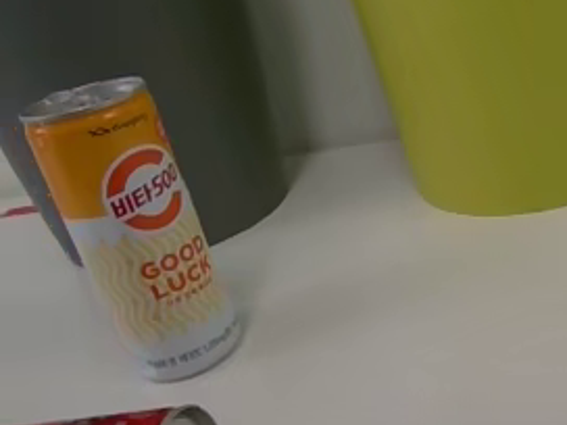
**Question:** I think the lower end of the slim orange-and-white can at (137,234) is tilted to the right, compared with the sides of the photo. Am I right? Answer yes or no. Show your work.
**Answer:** Ends: lower (193,373); upper (78,87)
Result: yes

